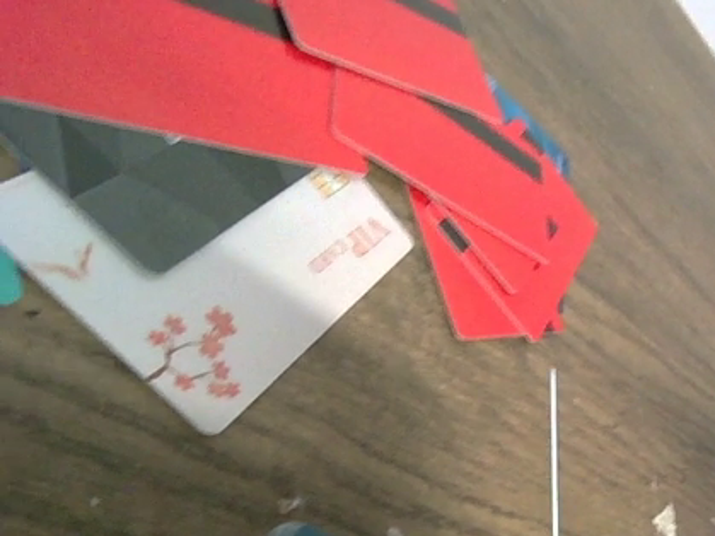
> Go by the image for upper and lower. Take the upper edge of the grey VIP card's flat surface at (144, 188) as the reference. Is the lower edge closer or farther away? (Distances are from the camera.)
closer
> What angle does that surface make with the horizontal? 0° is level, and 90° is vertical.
1°
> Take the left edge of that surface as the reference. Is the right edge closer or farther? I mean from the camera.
farther
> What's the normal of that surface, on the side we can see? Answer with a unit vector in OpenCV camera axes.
[0.56, -0.45, -0.69]
